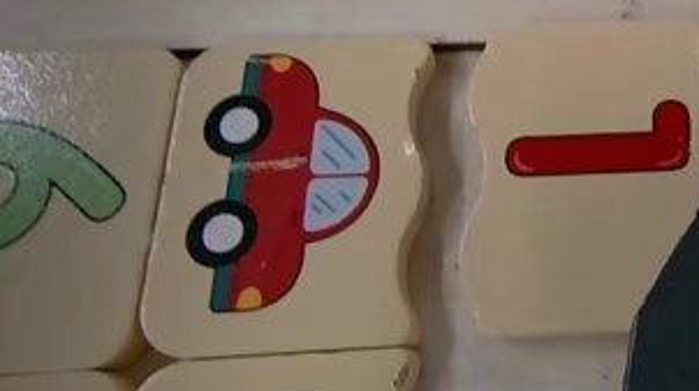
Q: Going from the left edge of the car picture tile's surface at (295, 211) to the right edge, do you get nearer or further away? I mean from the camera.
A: nearer
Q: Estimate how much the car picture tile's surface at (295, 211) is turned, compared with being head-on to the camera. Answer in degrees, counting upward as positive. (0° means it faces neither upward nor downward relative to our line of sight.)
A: 15
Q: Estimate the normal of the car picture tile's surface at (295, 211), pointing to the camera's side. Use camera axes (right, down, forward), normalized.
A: [-0.28, -0.26, -0.93]
